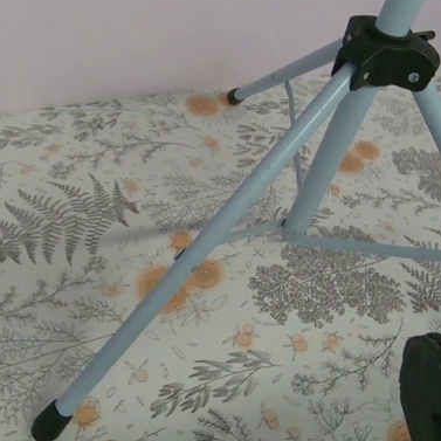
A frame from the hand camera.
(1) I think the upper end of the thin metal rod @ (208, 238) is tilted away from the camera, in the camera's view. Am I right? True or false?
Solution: False
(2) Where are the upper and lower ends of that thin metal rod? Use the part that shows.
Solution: (354, 68) and (59, 412)
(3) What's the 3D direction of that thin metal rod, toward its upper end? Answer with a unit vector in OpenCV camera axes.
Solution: [0.64, -0.75, -0.14]
